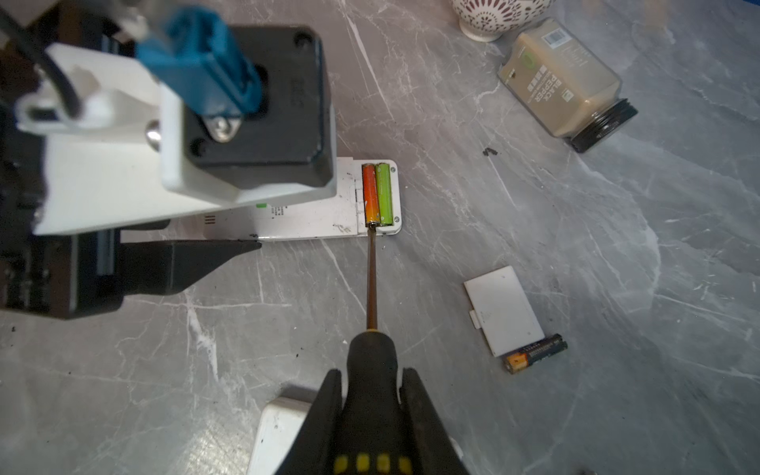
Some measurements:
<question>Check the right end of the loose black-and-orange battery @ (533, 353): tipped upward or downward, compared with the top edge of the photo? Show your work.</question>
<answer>Ends: right (564, 339); left (505, 367)
Result: Upward.</answer>
